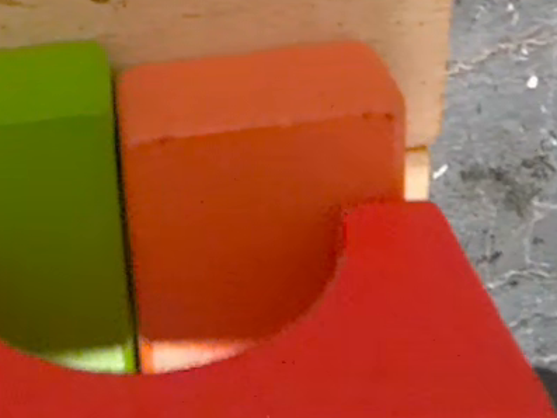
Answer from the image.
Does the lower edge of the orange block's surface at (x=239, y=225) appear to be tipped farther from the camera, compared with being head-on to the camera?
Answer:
yes
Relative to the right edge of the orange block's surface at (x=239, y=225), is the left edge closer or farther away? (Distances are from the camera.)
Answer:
closer
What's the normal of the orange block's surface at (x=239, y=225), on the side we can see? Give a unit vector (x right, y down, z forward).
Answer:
[0.19, 0.52, -0.83]
